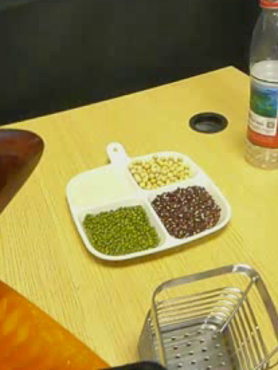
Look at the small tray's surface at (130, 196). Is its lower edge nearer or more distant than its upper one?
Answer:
nearer
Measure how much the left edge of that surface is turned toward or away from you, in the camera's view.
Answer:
away by 5 deg
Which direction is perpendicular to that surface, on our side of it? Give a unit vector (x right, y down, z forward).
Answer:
[-0.06, -0.74, -0.67]
